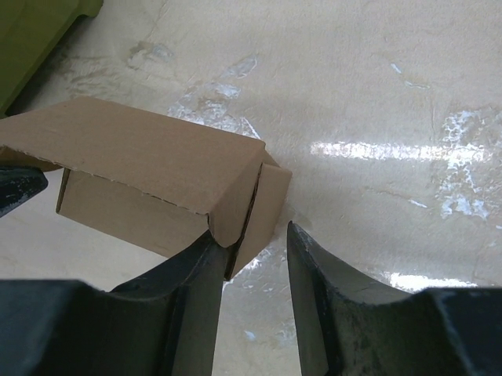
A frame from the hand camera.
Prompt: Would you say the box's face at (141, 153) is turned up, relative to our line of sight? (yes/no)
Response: Yes.

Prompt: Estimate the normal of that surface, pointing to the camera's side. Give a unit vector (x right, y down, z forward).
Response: (0.11, -0.80, -0.59)

